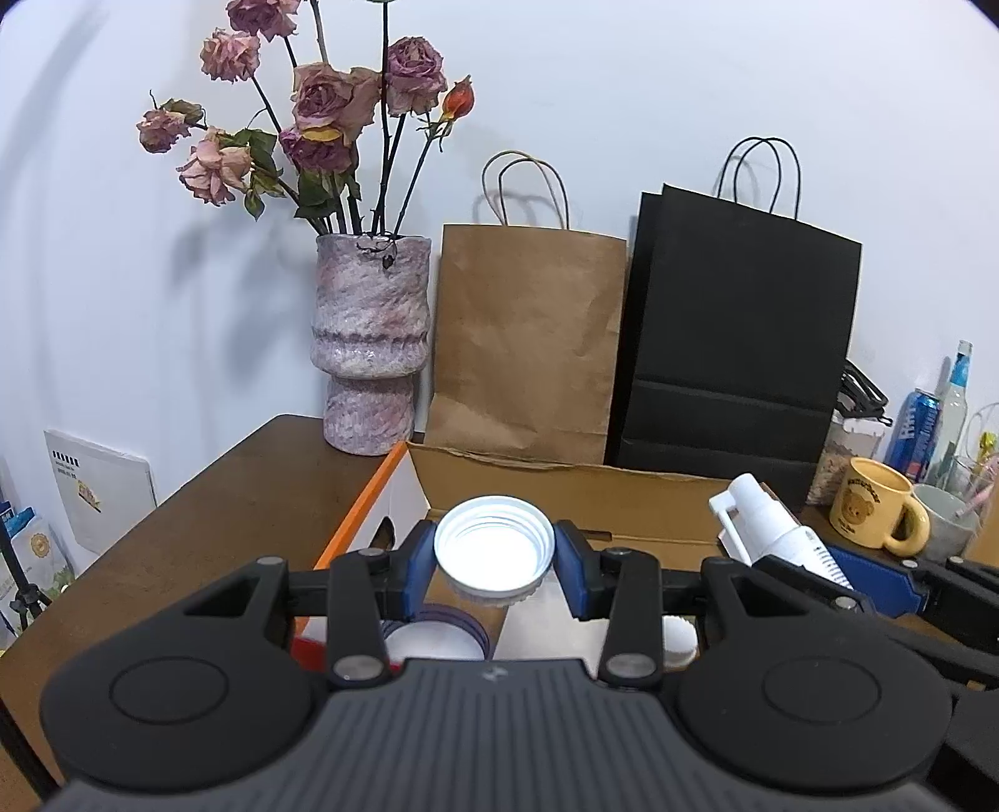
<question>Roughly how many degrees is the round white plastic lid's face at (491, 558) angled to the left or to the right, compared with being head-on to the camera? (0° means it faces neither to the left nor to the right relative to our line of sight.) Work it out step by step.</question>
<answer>Normal (right, down, forward): (0.05, -0.73, -0.68)
Result: 2° to the right</answer>
